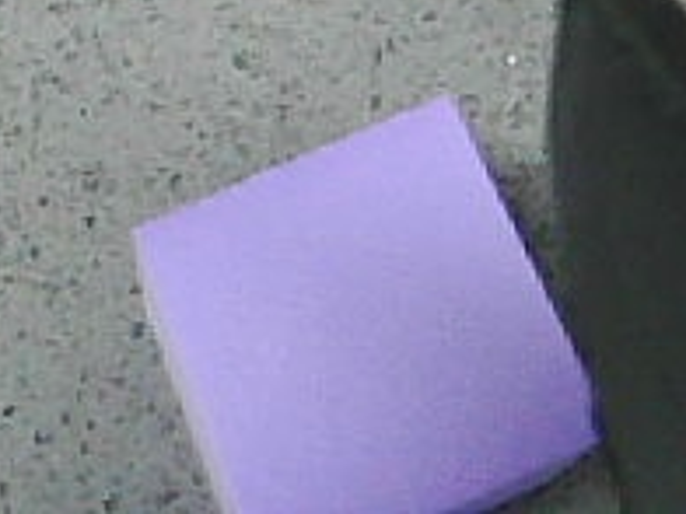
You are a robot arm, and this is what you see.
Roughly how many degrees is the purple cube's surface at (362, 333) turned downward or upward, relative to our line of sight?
10 deg upward.
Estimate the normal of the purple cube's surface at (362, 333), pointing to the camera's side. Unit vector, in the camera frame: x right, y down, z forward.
x=0.07, y=-0.20, z=-0.98
